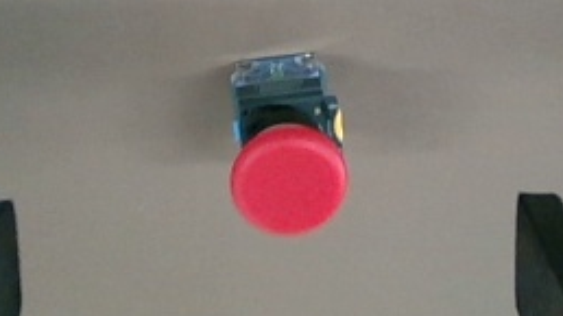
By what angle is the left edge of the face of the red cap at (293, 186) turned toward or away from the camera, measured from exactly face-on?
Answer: 3 degrees toward
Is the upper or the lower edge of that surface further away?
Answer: lower
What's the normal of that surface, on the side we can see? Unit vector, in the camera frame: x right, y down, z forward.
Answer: (0.03, 0.49, -0.87)
